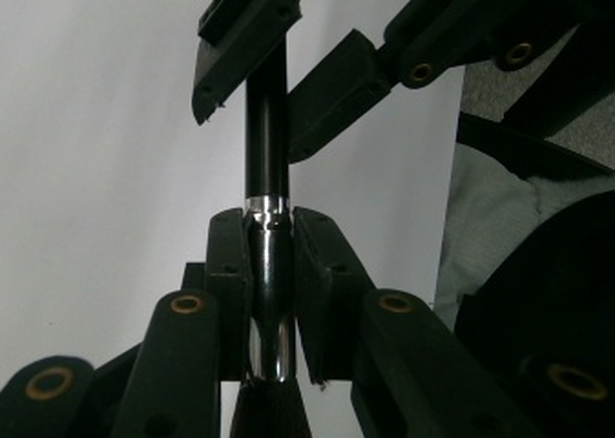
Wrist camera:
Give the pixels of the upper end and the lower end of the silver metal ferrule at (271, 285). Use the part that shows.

(270, 196) and (272, 380)

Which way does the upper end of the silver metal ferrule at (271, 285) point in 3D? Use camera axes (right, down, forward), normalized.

(-0.02, -1.00, 0.08)

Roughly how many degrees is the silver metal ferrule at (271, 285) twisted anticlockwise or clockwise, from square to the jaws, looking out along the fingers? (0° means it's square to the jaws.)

0°

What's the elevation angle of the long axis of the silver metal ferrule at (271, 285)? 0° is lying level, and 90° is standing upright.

9°

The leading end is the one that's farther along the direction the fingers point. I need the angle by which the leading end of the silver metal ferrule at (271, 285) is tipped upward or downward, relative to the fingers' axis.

Up by 68°

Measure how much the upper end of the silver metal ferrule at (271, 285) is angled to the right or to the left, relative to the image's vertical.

0°

